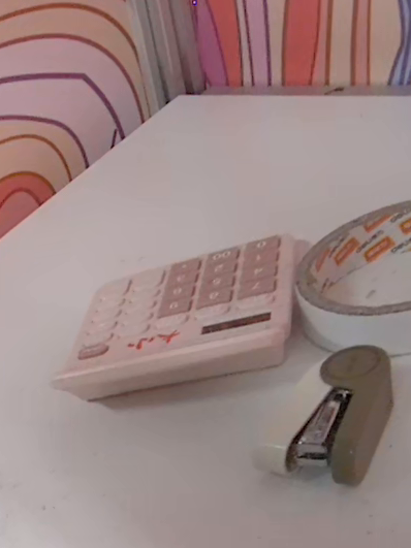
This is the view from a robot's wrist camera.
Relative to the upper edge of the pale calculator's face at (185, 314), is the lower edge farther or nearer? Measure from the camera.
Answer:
nearer
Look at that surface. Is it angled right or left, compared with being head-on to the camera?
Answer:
left
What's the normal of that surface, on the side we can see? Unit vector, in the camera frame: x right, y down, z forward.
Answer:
(-0.21, -0.88, -0.42)
